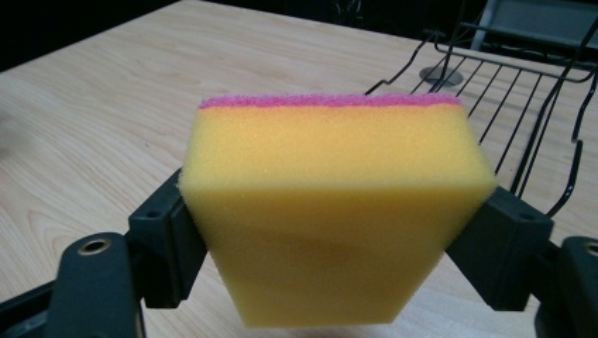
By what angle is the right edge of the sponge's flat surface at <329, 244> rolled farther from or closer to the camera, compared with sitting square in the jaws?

farther by 2 degrees

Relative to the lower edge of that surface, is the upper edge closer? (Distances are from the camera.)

yes

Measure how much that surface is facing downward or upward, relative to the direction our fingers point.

down by 30 degrees

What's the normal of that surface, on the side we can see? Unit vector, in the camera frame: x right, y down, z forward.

[0.03, 0.74, -0.67]

